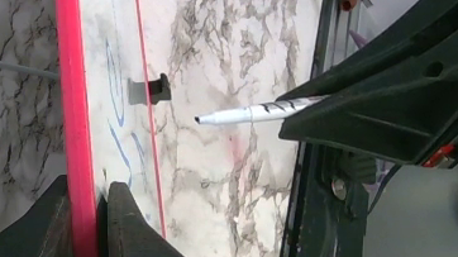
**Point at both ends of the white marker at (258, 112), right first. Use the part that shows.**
(325, 101) and (195, 122)

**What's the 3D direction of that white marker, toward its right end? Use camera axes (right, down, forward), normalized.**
(0.96, -0.16, 0.22)

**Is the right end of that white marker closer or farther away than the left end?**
farther away

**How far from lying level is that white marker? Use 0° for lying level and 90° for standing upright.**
41°

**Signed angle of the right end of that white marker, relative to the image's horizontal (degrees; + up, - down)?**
9

